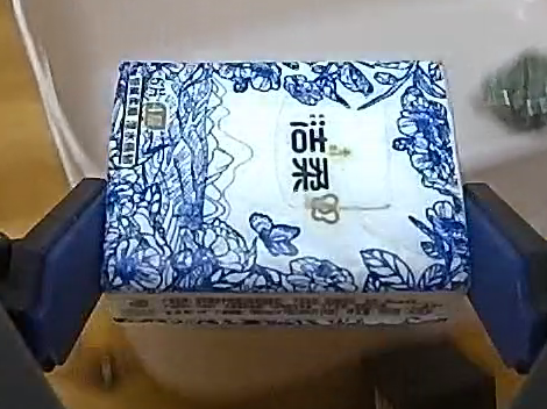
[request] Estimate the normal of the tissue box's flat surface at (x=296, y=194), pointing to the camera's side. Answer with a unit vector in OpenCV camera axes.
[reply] [-0.02, -0.40, -0.91]
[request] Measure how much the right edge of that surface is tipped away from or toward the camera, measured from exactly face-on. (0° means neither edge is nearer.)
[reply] 0°
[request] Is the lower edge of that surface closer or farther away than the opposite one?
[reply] Closer
